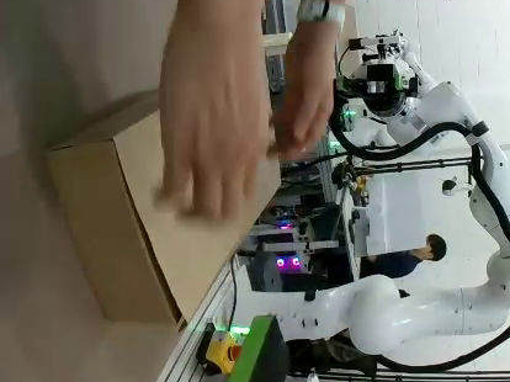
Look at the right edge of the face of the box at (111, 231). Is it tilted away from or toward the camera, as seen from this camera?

toward the camera

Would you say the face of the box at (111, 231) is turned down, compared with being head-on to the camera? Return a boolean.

true

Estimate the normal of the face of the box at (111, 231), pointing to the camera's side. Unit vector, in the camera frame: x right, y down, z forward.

x=-0.28, y=0.39, z=-0.88

